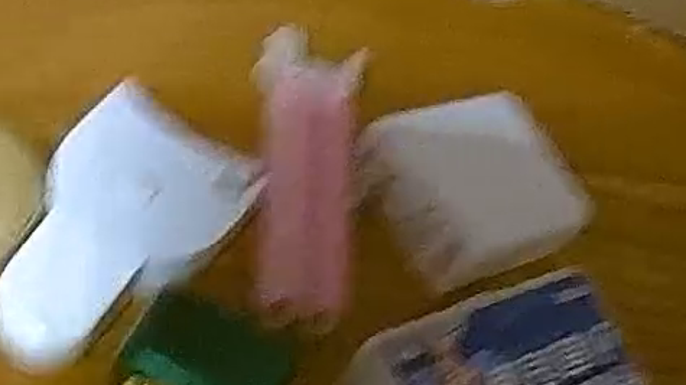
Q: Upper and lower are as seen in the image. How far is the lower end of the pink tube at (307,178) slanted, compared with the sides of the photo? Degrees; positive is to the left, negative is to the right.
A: 1
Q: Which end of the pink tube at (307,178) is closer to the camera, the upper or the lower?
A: The lower end.
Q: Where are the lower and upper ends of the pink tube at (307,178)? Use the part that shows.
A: (302,327) and (307,31)
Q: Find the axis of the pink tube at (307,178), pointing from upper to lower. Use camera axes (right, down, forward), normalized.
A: (-0.02, 0.82, -0.57)
